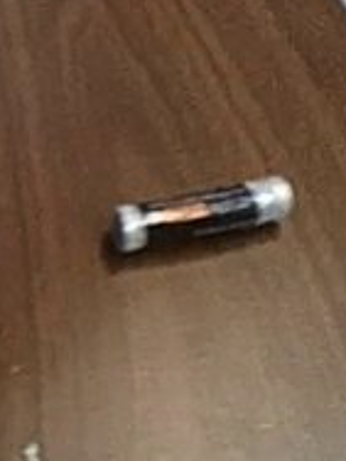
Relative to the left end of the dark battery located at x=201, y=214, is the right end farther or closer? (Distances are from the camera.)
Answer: Farther
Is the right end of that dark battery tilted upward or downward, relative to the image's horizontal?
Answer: Up
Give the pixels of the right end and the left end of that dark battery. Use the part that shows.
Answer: x=294, y=197 and x=109, y=229
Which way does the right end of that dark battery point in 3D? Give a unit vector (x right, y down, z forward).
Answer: [0.90, -0.15, 0.41]
